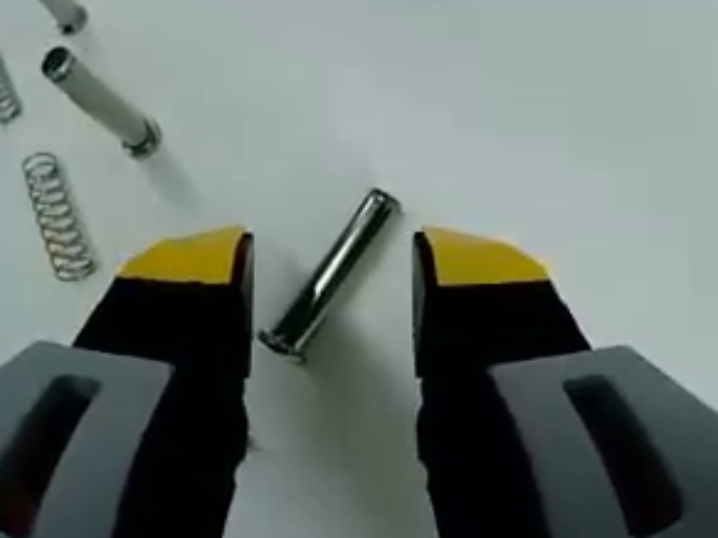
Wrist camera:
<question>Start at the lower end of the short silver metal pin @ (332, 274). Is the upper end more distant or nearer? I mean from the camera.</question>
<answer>More distant.</answer>
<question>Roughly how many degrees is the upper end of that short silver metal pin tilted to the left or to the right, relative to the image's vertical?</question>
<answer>To the right by 34°.</answer>
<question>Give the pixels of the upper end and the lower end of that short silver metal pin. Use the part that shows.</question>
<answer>(385, 191) and (277, 353)</answer>
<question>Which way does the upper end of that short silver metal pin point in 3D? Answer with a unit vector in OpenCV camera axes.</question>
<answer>x=0.51, y=-0.84, z=0.17</answer>
